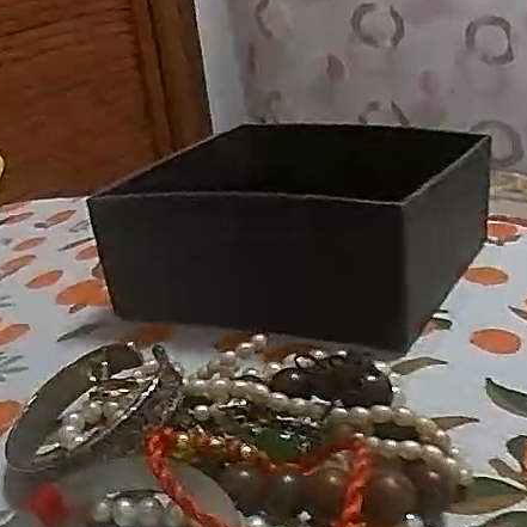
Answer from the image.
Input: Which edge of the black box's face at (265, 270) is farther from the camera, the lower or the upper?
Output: The lower edge
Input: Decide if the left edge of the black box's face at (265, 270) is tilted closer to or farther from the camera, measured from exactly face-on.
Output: Farther from the camera
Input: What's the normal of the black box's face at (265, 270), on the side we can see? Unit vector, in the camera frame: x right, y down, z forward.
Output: x=-0.46, y=0.41, z=-0.79
